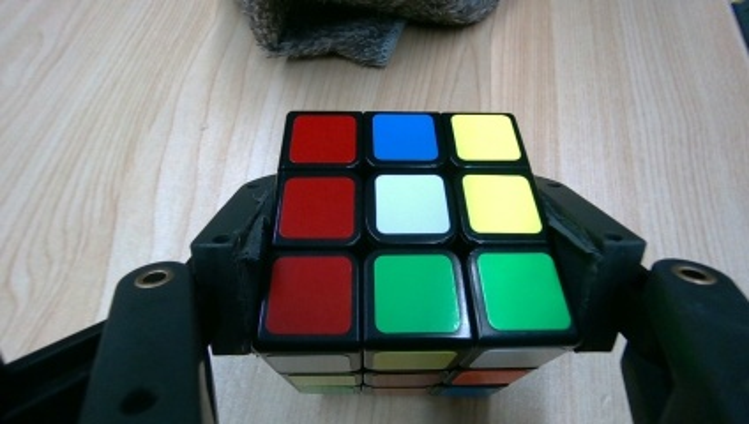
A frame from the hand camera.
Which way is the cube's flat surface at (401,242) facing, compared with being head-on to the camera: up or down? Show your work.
Normal (right, down, forward): x=-0.01, y=-0.53, z=-0.85
Result: up

